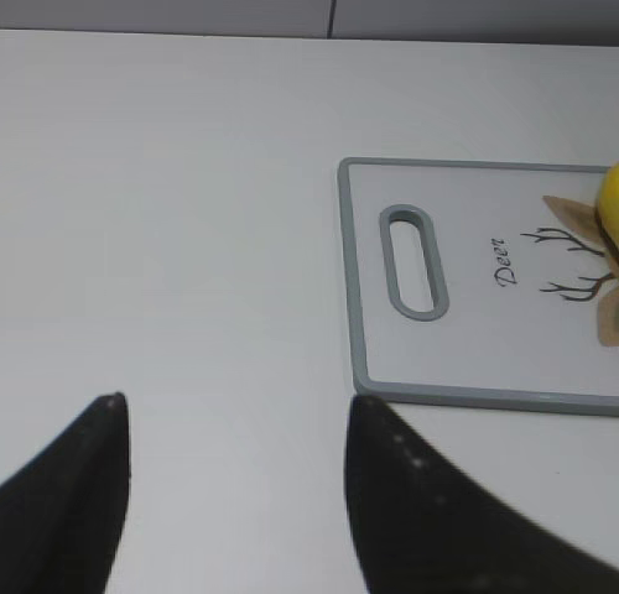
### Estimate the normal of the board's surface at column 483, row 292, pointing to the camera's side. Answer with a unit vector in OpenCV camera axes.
(0.10, -0.62, -0.78)

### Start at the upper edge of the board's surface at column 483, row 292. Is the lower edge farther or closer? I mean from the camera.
closer

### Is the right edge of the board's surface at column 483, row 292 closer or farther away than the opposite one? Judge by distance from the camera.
farther away

